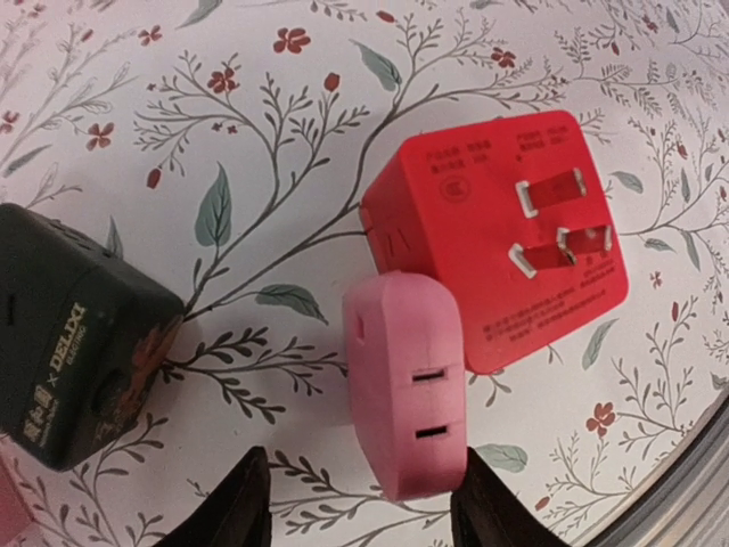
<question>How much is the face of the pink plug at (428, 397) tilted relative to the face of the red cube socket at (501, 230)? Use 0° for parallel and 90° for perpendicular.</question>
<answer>2°.</answer>
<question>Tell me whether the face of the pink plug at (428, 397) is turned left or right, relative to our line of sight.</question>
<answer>Right.</answer>
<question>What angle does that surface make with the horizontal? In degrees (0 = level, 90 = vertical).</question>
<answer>3°.</answer>
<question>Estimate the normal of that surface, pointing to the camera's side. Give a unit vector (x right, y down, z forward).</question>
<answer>x=0.15, y=-0.06, z=-0.99</answer>
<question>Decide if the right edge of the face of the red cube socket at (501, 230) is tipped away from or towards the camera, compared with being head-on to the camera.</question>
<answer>Away from the camera.</answer>
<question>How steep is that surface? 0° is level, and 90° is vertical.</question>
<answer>4°.</answer>
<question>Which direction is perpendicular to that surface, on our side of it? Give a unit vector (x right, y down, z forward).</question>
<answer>x=0.19, y=-0.04, z=-0.98</answer>
